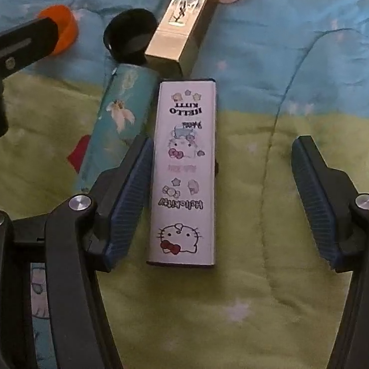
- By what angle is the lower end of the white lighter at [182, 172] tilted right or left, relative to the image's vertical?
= 3° left
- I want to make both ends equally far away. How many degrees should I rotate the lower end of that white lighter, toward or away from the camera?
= turn it 14° away from the camera
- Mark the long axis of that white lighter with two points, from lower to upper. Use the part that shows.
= [178, 265] and [189, 78]
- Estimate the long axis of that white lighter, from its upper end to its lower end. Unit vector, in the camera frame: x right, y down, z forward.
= [-0.06, 0.98, -0.18]
